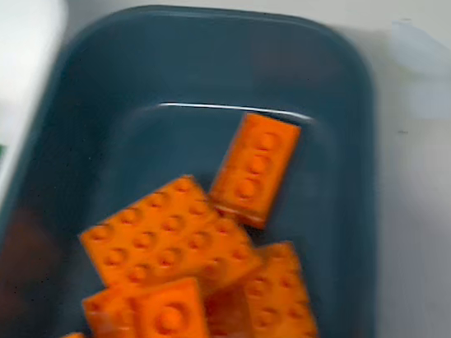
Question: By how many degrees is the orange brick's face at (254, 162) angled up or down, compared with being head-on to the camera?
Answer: Up by 31°.

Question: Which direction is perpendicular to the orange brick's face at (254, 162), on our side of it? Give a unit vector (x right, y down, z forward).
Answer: x=-0.11, y=-0.50, z=-0.86

